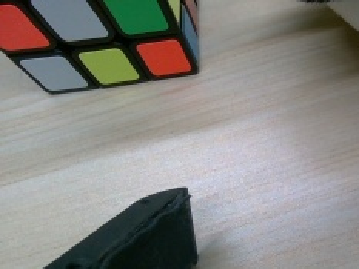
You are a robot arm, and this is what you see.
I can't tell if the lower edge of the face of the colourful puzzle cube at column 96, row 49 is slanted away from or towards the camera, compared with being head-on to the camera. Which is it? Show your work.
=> Normal (right, down, forward): (-0.04, 0.81, -0.58)
Result: away
